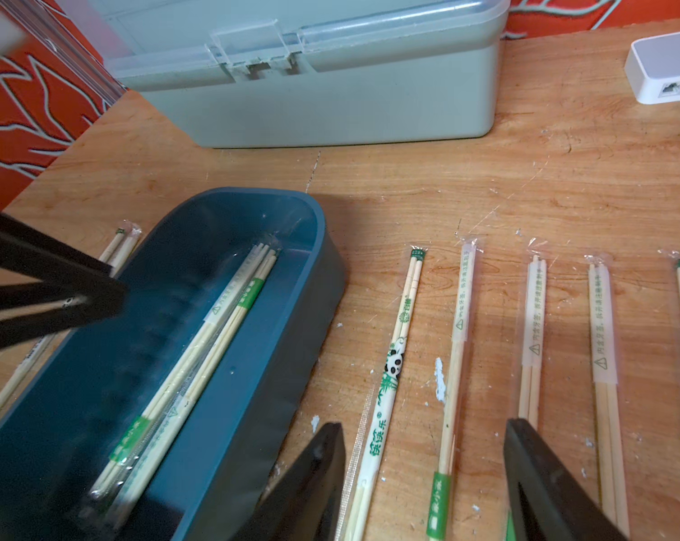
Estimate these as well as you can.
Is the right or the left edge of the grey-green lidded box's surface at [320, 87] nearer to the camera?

the right edge

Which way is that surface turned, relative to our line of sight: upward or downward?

downward

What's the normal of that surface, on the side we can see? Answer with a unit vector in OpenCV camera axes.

(-0.26, 0.93, -0.27)

